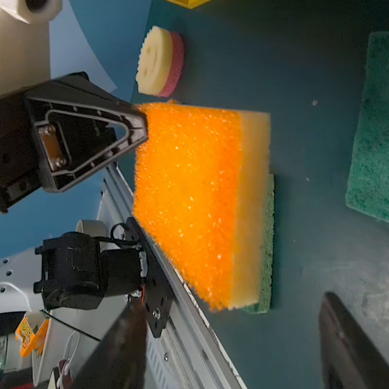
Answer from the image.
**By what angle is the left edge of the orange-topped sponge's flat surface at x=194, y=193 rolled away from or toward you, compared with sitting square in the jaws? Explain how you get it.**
Normal (right, down, forward): [-0.89, 0.05, -0.45]
Line between the fingertips: [1.00, 0.00, -0.08]
Result: Away from me by 59°

